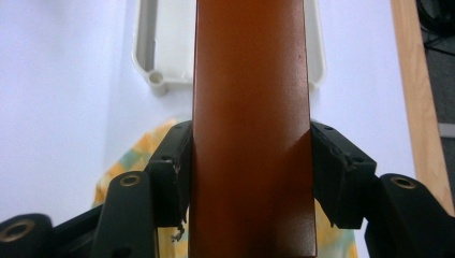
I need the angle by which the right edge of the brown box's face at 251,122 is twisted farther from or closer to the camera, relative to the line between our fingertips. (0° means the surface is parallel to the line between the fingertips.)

farther by 4°

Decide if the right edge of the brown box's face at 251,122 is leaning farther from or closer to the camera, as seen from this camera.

farther

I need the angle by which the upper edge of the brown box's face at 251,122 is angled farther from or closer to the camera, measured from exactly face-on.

farther by 10°

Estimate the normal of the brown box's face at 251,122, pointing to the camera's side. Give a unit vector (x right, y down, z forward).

[0.08, -0.15, -0.99]

